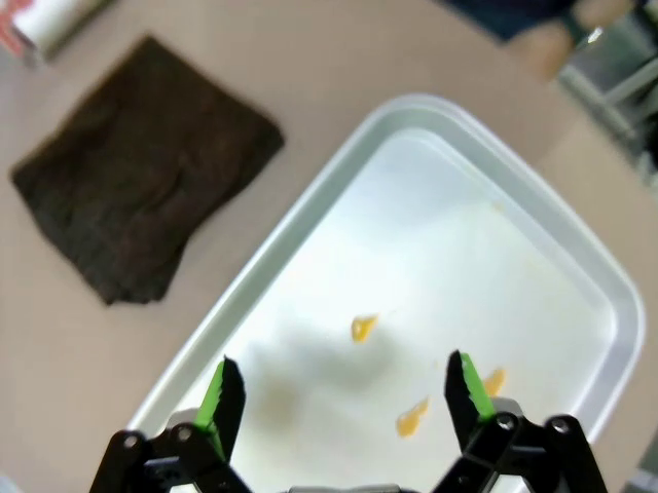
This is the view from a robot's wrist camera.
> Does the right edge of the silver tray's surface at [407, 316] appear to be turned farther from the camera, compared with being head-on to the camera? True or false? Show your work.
Normal (right, down, forward): [0.11, -0.14, -0.98]
Result: True.
